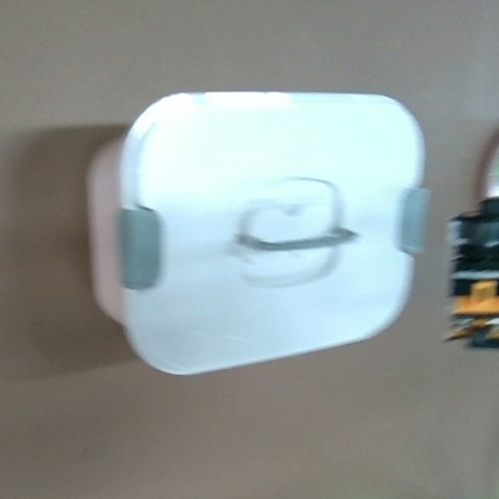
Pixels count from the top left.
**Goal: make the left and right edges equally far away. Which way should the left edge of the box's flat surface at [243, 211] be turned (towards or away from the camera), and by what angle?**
Turn it 38 degrees away from the camera

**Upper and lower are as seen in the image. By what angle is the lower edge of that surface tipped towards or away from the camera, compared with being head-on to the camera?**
2 degrees away

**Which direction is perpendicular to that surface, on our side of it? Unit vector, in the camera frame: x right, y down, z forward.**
[0.62, 0.08, -0.78]

